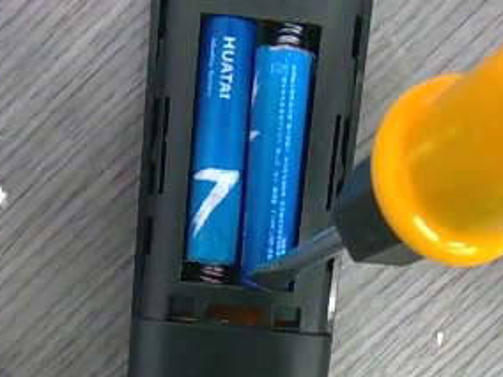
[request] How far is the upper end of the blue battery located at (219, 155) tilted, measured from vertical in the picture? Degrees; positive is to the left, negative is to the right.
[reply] -3
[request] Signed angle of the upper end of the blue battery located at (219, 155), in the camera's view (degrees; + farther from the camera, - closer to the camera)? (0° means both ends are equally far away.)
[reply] 11
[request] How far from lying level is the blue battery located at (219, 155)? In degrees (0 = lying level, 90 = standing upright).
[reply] 4°
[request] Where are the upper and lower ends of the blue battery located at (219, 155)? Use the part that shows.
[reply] (226, 16) and (213, 279)
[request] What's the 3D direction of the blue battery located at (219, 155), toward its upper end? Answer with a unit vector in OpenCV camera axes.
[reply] (0.05, -0.99, 0.15)
